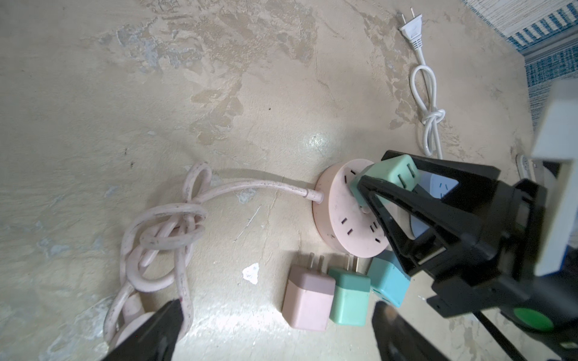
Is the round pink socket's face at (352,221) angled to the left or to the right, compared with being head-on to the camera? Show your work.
Normal (right, down, forward): [0.37, -0.14, -0.92]
Result: Right

